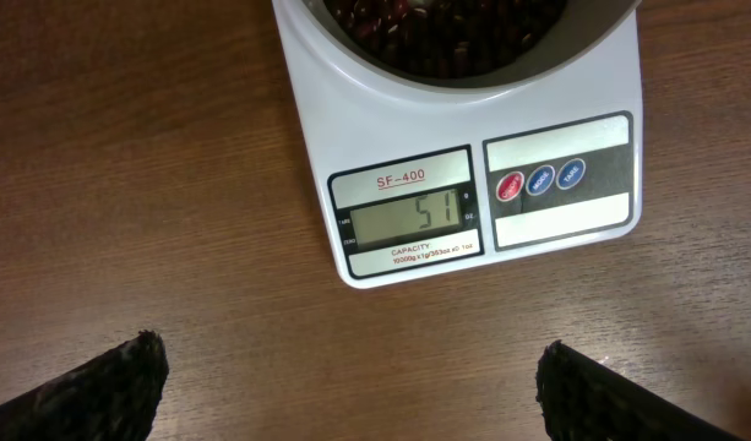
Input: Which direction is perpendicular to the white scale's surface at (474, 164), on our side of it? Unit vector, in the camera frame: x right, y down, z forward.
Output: [0.03, 0.28, -0.96]
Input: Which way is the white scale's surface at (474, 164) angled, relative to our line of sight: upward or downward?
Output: Down.
